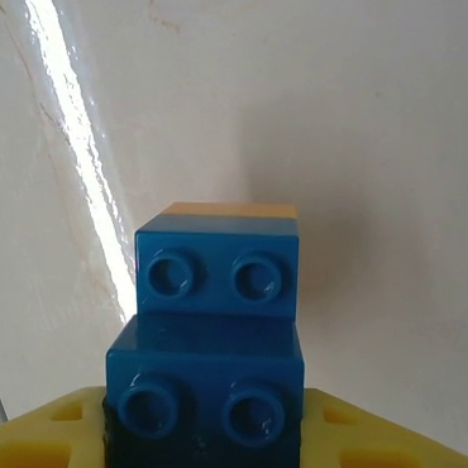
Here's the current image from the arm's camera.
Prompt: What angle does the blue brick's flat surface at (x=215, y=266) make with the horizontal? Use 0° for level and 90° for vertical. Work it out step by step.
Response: Normal (right, down, forward): (-0.04, 0.07, -1.00)
Up: (-0.10, 0.21, -0.97)
Result: 9 degrees

